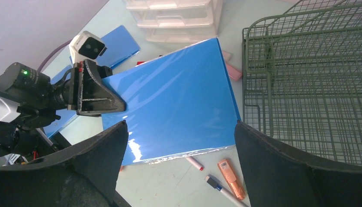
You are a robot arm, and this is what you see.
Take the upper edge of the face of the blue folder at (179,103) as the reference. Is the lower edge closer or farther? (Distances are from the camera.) Closer
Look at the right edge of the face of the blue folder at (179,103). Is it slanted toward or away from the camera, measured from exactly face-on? Toward
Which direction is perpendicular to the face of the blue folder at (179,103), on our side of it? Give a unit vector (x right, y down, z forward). x=-0.35, y=-0.14, z=-0.92
